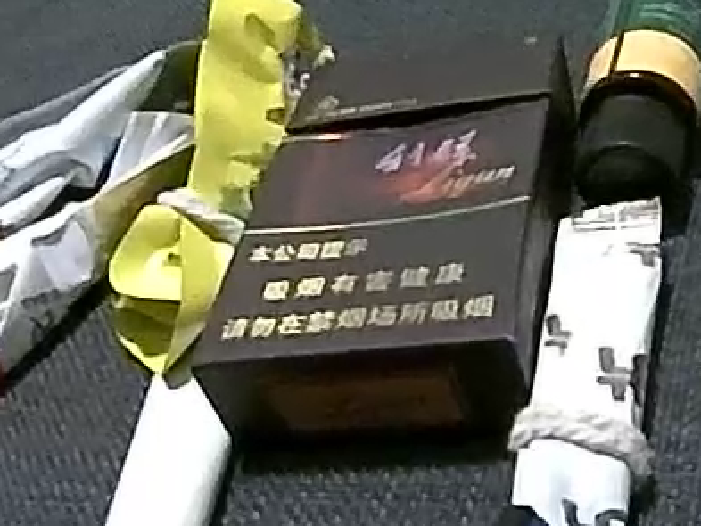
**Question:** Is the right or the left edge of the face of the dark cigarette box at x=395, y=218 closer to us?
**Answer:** right

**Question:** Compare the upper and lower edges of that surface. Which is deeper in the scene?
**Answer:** upper

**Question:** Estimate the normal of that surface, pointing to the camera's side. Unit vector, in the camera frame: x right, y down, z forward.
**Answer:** x=-0.32, y=-0.72, z=-0.61

